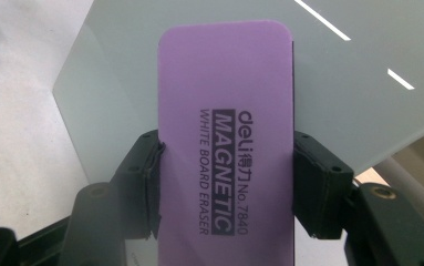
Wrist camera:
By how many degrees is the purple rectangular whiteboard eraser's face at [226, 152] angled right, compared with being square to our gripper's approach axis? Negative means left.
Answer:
-11
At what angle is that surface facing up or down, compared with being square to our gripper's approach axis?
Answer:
up by 18 deg
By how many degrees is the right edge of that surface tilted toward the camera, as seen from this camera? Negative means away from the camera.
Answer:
4
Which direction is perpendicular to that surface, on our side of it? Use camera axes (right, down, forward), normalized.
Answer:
[-0.13, -0.01, -0.99]
